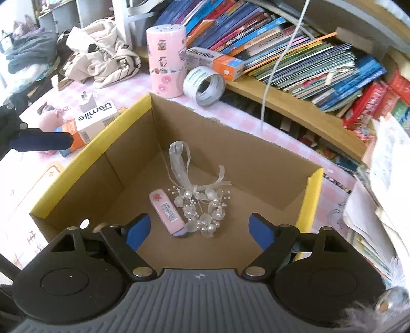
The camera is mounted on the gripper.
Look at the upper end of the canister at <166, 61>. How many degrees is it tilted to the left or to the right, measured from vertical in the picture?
3° left.
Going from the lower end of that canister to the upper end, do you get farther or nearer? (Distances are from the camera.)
Nearer.
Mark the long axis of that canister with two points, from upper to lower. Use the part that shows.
<164, 24> and <169, 98>
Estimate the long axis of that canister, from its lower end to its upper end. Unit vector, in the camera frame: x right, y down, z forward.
(0.06, -0.59, -0.80)
